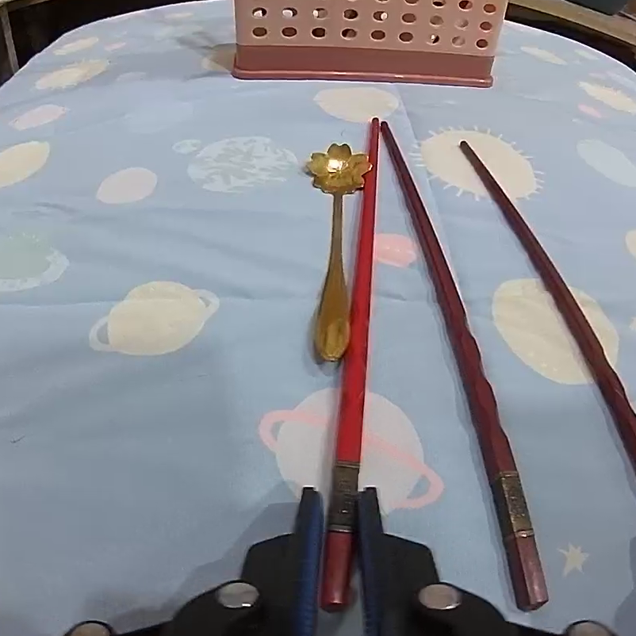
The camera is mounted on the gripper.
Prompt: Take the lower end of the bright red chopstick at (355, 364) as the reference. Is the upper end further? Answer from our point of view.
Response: Yes

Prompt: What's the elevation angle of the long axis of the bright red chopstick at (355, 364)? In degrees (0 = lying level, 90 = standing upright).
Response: 0 deg

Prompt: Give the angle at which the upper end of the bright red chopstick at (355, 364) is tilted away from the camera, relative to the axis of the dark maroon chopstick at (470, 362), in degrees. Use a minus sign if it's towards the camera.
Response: 1

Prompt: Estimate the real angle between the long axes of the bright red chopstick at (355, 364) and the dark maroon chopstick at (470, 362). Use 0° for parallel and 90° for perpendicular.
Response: 12 deg

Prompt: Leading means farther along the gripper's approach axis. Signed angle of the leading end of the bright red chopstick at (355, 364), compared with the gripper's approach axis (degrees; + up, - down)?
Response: 41

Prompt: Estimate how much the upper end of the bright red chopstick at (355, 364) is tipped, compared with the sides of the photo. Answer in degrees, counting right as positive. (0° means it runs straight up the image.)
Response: 5

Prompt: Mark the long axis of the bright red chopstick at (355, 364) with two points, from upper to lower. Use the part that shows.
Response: (375, 118) and (332, 609)

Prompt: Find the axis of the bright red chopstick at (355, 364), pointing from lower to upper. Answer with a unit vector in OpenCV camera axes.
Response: x=0.12, y=-0.76, z=0.64

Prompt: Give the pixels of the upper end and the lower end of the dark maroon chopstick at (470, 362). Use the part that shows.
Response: (381, 122) and (534, 609)

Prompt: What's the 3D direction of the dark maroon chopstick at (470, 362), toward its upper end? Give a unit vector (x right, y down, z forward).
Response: x=-0.09, y=-0.76, z=0.64

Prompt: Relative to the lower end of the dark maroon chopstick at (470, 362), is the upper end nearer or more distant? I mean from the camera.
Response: More distant

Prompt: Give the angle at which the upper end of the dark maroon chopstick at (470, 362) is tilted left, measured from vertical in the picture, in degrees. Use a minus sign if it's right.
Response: 17

